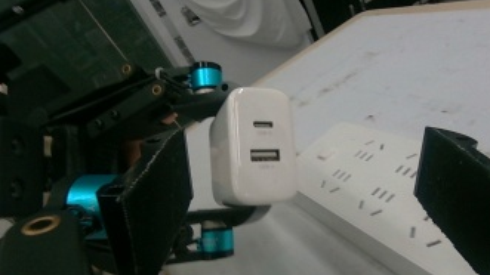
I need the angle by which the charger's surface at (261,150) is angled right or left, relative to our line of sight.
Right by 15 deg.

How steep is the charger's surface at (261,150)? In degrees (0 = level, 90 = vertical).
62 deg.

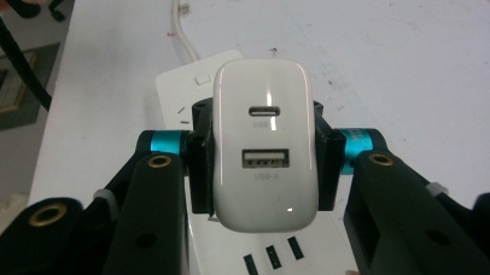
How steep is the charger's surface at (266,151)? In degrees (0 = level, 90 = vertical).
22 deg.

